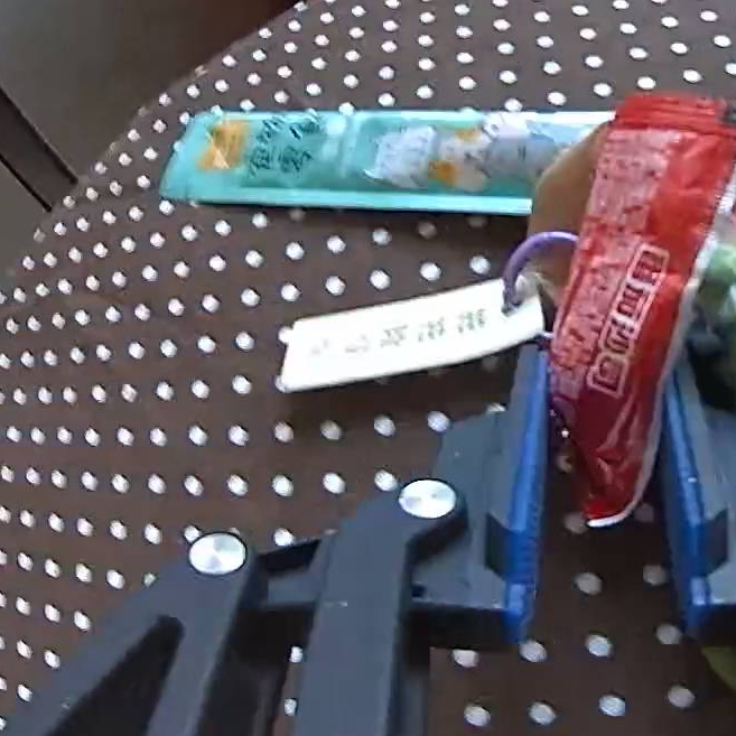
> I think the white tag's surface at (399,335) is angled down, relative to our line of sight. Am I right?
no
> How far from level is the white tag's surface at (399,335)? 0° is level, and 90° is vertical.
14 degrees
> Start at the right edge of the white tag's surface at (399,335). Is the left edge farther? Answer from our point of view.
yes
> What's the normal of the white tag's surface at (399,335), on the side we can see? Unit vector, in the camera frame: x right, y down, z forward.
[-0.38, -0.59, -0.71]
